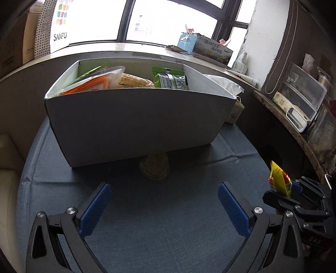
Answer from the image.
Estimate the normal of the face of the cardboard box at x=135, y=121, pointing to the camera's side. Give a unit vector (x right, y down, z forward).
x=0.40, y=0.67, z=-0.62

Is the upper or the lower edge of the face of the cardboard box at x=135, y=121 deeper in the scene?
Lower.

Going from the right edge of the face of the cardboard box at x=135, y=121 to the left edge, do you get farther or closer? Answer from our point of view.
Closer.

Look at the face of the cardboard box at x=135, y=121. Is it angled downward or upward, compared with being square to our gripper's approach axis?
Down.

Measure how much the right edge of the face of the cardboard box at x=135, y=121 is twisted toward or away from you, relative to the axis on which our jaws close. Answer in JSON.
{"direction": "away", "degrees": 23}

